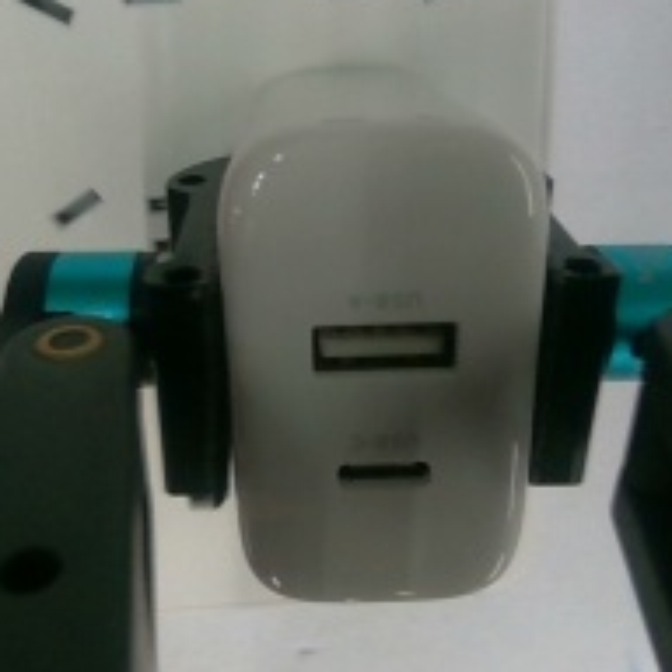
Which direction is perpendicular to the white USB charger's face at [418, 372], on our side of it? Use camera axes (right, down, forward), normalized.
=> (0.05, 0.44, -0.90)
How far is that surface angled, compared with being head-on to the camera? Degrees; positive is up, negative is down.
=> -29
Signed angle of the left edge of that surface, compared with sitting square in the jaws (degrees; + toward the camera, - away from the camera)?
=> 0
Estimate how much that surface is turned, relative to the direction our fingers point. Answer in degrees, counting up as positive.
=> -2
